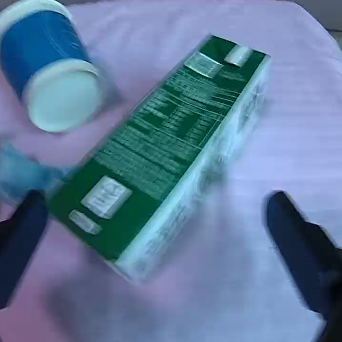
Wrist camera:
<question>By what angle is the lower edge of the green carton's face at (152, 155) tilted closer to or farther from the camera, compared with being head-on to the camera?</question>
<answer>Closer by 33 degrees.</answer>
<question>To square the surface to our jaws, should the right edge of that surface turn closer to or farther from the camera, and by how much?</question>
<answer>Turn it farther from the camera by 3 degrees.</answer>
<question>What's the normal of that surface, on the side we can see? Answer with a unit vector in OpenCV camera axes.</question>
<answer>[-0.01, -0.50, -0.87]</answer>
